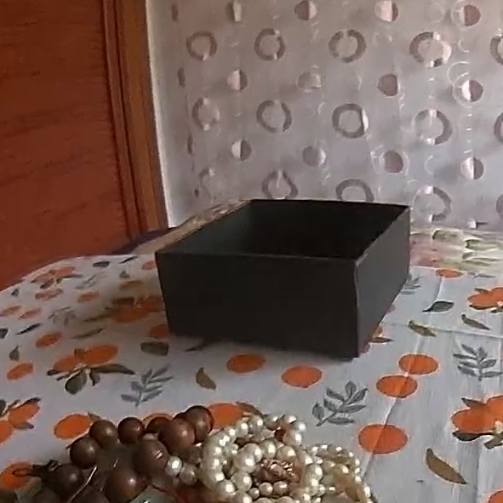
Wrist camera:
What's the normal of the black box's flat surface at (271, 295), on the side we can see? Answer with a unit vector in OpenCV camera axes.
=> [-0.46, 0.34, -0.82]
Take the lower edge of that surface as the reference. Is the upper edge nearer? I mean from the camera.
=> yep
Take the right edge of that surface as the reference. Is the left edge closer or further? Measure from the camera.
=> further
